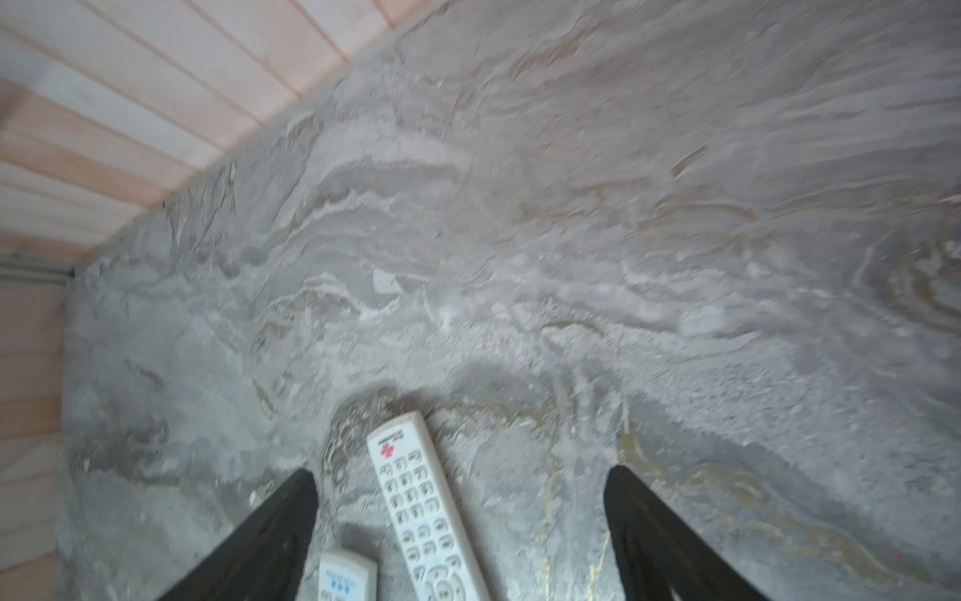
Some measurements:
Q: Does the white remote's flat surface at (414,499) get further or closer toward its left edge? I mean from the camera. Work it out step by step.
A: Normal (right, down, forward): x=-0.31, y=-0.03, z=-0.95
Result: further
